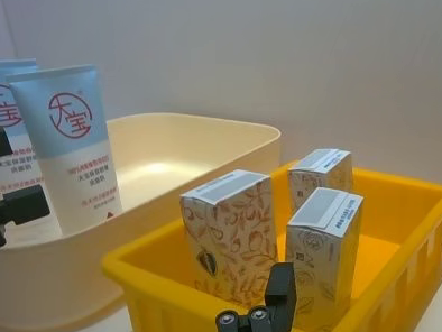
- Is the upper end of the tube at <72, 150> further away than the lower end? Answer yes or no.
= No.
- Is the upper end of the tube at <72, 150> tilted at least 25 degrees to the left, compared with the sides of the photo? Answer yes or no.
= No.
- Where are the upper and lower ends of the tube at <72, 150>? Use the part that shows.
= <52, 67> and <91, 228>
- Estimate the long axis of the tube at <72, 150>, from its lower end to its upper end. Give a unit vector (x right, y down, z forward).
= x=-0.10, y=-0.95, z=-0.31
